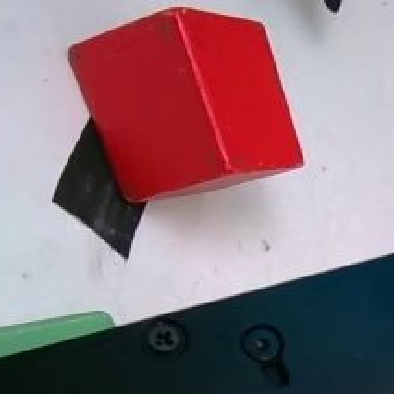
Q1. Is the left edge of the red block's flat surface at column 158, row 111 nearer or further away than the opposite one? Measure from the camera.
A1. Further away

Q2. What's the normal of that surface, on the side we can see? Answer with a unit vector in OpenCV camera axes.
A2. x=-0.63, y=0.18, z=-0.76

